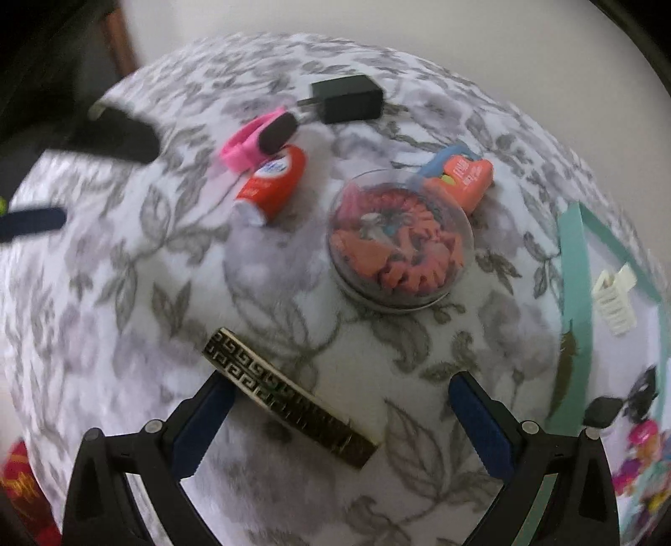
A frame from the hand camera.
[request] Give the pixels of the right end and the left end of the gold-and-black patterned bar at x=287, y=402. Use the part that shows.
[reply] x=370, y=458 and x=211, y=336
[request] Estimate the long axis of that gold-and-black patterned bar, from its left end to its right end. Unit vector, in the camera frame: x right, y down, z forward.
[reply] [0.81, 0.54, -0.22]
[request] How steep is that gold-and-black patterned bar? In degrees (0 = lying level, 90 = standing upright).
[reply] 0 degrees
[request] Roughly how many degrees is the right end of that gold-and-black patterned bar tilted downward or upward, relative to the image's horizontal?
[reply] 37 degrees down
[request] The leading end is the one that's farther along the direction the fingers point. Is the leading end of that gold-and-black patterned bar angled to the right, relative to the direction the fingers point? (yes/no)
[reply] No
